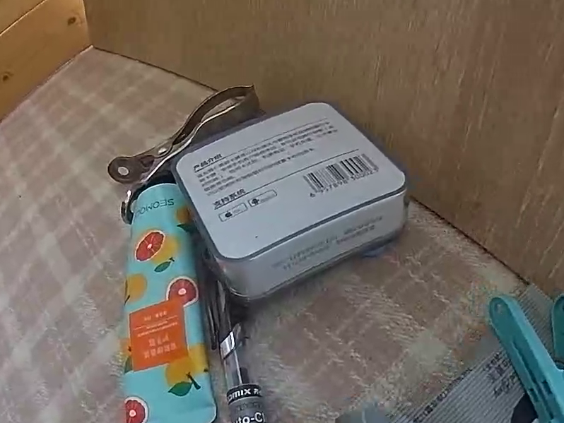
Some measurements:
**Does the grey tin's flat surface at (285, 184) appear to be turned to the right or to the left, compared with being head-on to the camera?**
left

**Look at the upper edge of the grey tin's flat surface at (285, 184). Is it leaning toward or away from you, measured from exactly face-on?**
away

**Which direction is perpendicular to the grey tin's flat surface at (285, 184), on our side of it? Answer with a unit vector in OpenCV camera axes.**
[-0.15, -0.68, -0.71]

